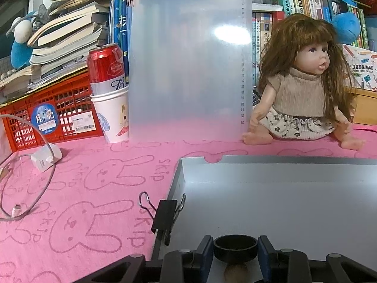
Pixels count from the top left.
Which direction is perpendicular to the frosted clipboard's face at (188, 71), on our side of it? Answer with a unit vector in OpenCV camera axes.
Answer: [-0.19, 0.12, -0.97]
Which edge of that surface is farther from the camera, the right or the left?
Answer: the left edge
